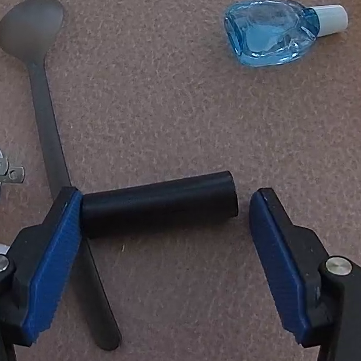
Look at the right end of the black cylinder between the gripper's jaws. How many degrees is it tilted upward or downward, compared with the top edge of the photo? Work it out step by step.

Ends: right 236,193; left 79,218
Result: 9 degrees up

